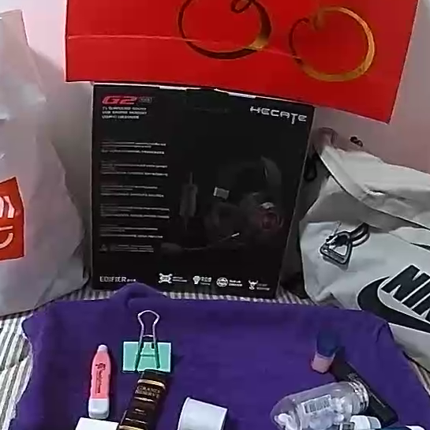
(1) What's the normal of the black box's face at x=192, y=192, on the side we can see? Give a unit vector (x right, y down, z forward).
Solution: (0.12, 0.36, -0.93)
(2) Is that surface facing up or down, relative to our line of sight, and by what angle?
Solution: 18 deg down.
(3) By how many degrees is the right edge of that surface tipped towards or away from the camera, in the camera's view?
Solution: 5 deg away from the camera.
